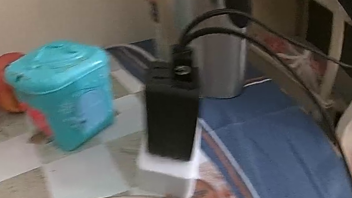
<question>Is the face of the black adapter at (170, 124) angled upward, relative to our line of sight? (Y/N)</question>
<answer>N</answer>
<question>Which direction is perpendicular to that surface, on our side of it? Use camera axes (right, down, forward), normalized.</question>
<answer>(-0.06, 0.59, -0.81)</answer>
